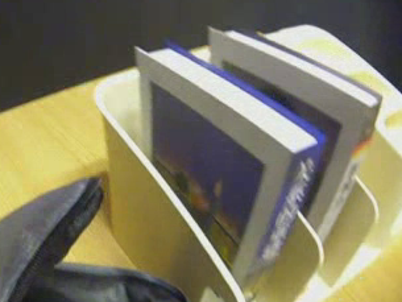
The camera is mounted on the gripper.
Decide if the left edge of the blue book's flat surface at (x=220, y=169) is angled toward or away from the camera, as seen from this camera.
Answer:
away
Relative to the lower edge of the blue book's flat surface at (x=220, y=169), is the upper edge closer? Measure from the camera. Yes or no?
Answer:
yes
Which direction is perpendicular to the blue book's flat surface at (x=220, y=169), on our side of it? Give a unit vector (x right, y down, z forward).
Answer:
[-0.77, 0.31, -0.55]
